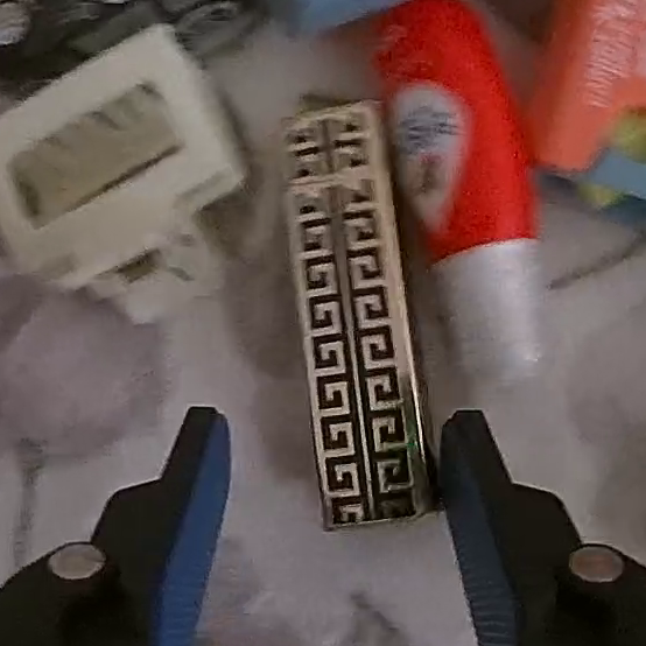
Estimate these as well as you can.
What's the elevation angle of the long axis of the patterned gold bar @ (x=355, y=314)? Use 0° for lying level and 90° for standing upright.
1°
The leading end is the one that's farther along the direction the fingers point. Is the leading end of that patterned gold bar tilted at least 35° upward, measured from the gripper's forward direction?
yes
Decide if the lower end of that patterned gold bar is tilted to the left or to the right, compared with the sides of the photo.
right
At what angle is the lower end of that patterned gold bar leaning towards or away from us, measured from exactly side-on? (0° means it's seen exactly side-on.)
10° towards
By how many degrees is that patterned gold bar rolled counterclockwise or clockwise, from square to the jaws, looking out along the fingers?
9° CCW
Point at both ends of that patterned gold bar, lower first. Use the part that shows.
(x=385, y=522) and (x=324, y=107)
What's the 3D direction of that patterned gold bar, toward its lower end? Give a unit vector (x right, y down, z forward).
x=0.13, y=0.98, z=-0.16
